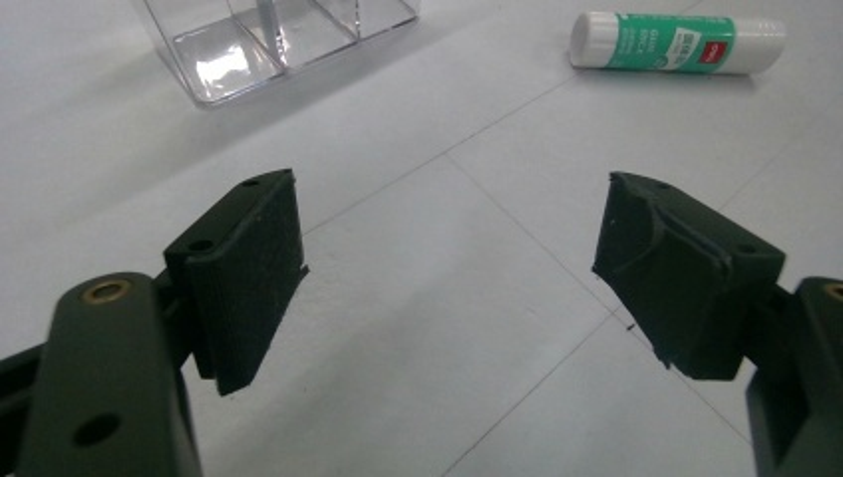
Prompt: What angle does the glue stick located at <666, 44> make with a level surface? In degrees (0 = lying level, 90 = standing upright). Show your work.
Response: Ends: right <783, 46>; left <570, 41>
Axis, left to right (right, down, forward): x=1.00, y=0.02, z=0.01
Up: x=0.05, y=-0.51, z=-0.86
Result: 2 degrees

